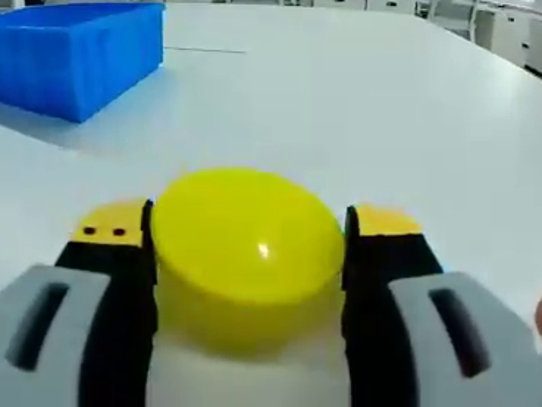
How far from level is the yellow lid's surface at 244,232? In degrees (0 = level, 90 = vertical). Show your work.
Normal (right, down, forward): (0.16, -0.65, -0.74)
Up: (0.05, -0.73, -0.68)
Result: 9°
